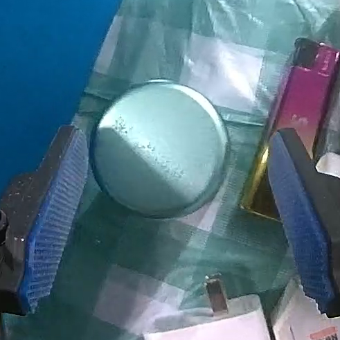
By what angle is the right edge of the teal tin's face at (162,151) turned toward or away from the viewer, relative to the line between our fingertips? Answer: 7° toward.
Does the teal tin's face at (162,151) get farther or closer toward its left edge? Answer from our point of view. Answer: Farther.
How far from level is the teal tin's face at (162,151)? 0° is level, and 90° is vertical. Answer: 0°.
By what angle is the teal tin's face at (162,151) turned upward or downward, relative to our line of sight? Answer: 3° up.
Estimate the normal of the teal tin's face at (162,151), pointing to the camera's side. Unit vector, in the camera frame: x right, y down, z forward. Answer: x=-0.13, y=-0.01, z=-0.99
